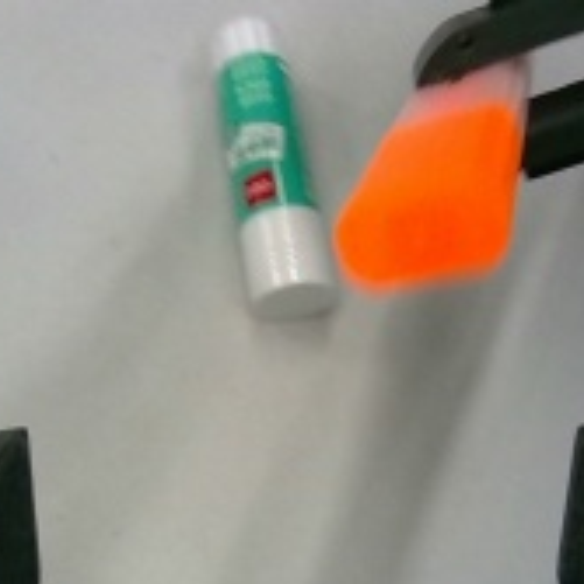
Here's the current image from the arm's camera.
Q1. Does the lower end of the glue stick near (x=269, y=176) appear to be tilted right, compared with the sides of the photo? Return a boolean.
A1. true

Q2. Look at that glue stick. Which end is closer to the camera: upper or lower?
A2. the lower end

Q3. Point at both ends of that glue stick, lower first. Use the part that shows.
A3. (x=295, y=318) and (x=239, y=19)

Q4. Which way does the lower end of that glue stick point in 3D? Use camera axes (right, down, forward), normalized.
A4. (0.17, 0.89, -0.42)

